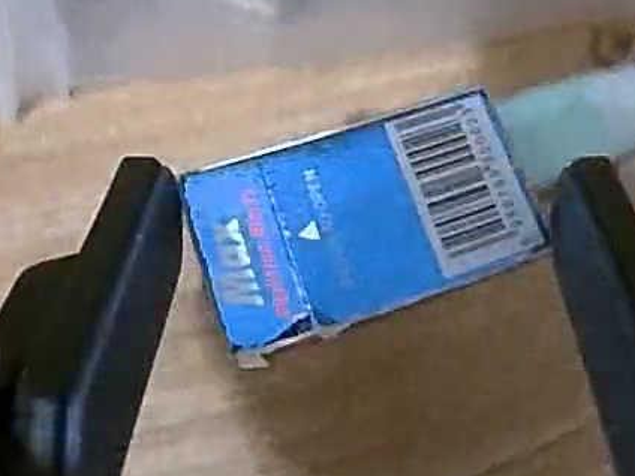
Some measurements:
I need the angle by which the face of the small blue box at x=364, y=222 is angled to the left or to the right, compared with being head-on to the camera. 5 deg right
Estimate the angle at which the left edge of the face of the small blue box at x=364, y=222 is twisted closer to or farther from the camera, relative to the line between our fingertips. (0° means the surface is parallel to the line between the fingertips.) 5 deg closer
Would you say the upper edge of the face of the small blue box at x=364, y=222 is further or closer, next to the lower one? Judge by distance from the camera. Further
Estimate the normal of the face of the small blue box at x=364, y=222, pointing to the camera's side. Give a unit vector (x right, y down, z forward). x=0.04, y=-0.22, z=-0.98
